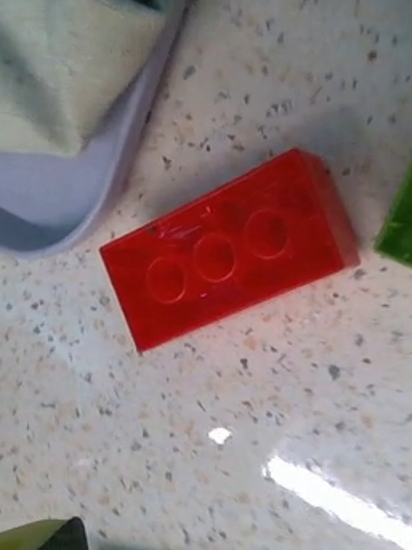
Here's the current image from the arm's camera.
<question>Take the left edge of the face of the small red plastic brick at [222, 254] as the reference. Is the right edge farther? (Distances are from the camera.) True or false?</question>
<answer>False</answer>
